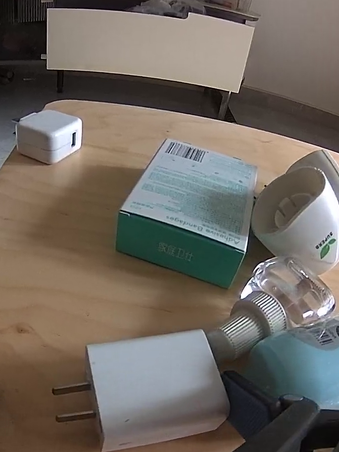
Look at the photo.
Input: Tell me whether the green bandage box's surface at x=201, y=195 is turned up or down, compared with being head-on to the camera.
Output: up
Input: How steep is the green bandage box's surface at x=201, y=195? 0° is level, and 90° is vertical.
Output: 0 degrees
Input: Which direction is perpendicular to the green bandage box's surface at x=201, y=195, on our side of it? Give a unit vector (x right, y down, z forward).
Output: (0.18, -0.75, -0.63)
